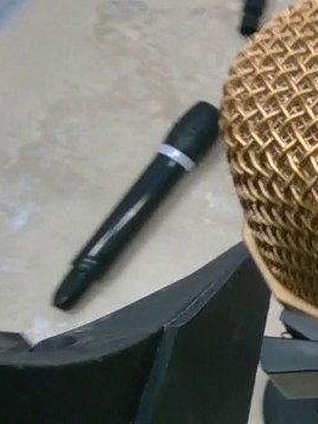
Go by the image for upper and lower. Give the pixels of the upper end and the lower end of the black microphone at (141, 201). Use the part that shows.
(215, 107) and (57, 307)
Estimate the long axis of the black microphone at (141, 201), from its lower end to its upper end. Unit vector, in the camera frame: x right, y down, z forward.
x=0.58, y=-0.81, z=0.08
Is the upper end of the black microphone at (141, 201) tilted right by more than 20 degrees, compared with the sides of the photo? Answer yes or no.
yes
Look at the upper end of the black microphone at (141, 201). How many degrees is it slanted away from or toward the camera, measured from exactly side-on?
5 degrees away
